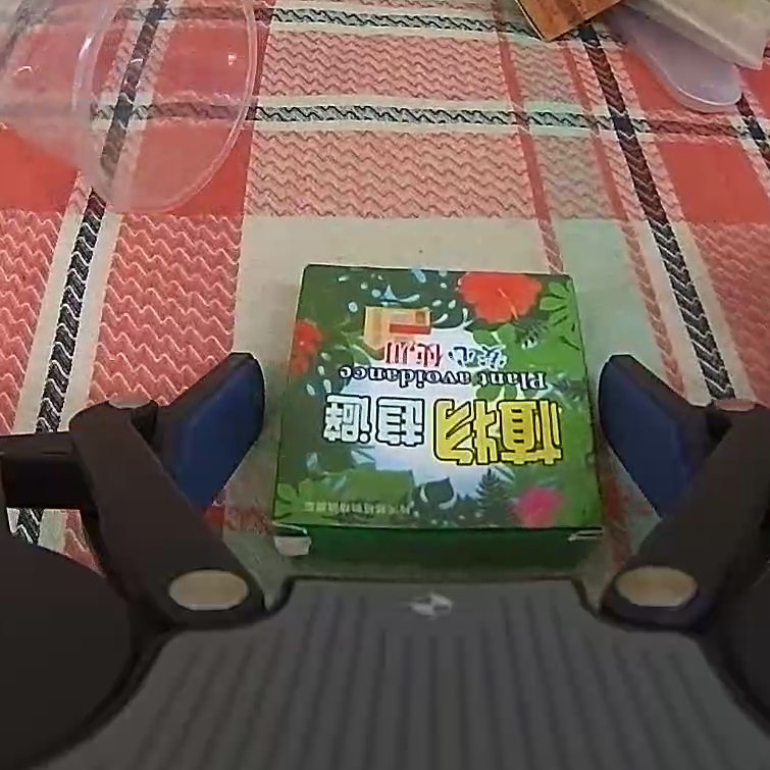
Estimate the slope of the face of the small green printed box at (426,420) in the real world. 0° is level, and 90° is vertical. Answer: 3°
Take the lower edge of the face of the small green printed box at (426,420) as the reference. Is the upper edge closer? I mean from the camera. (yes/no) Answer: no
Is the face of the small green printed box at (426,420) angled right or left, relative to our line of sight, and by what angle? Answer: right by 5°
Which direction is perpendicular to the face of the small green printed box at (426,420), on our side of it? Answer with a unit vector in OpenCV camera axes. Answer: (0.03, -0.52, -0.85)
